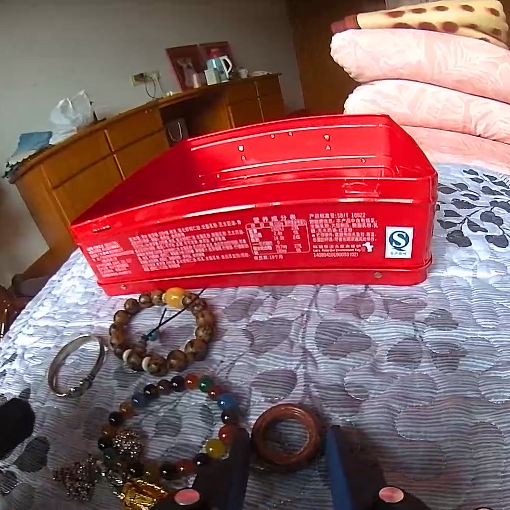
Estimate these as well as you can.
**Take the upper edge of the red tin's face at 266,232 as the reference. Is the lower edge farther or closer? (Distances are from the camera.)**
Farther.

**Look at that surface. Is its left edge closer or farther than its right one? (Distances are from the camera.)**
Farther.

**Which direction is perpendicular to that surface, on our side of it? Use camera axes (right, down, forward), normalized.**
x=-0.23, y=0.55, z=-0.80

